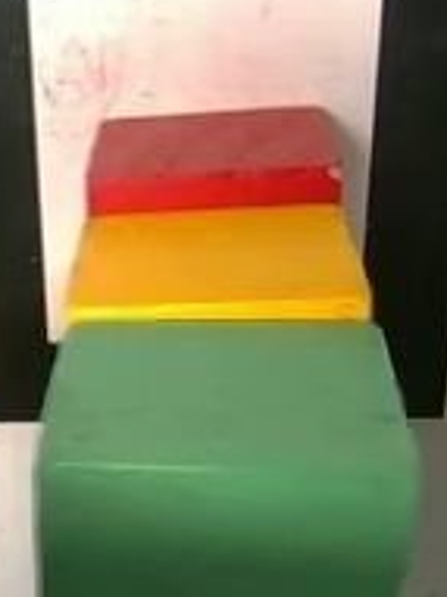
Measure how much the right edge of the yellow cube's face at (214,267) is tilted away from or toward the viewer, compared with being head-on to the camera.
Toward by 3 degrees.

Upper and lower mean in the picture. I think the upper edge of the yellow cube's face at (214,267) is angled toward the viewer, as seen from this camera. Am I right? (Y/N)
N

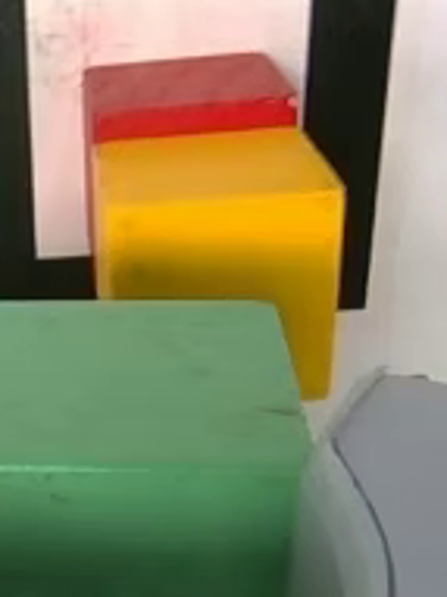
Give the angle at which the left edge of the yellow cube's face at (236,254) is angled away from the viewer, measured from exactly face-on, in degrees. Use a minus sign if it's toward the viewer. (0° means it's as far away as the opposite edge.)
-6

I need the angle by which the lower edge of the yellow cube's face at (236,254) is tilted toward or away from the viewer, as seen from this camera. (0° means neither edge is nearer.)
Away by 16 degrees.

